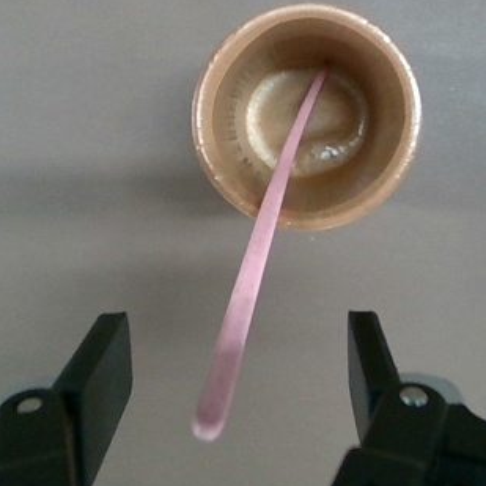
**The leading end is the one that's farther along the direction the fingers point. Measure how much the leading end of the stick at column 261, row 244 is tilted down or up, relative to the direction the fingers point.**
up by 23 degrees

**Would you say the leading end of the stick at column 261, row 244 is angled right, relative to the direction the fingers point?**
yes

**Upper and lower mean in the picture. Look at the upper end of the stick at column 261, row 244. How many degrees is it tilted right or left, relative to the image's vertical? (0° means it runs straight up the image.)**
right by 17 degrees

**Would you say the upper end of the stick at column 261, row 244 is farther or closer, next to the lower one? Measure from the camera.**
farther

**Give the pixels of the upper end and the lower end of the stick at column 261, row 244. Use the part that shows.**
column 315, row 68 and column 200, row 440

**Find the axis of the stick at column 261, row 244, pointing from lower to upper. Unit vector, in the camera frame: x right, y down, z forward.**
x=0.23, y=-0.65, z=0.73

